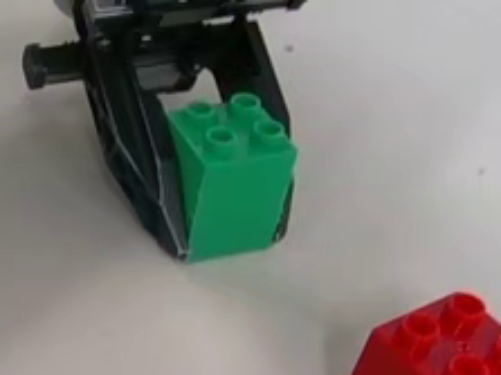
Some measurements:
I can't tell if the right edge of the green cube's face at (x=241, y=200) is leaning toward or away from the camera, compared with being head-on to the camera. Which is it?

away

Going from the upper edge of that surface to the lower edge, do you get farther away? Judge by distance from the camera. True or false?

true

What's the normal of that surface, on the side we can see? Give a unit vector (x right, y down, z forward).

(0.44, 0.53, -0.72)

